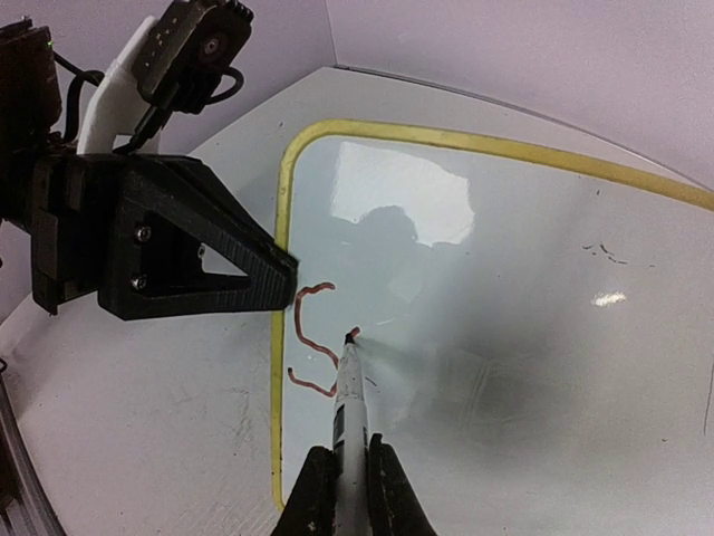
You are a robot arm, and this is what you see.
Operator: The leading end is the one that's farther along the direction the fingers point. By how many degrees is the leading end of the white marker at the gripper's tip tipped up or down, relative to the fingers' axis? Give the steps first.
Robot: Ends: upper (350, 331); lower (352, 535)
Axis, lower to upper (right, down, forward): (-0.02, -0.31, 0.95)
Fingers: (-0.02, -0.44, 0.90)
Result: 8° down
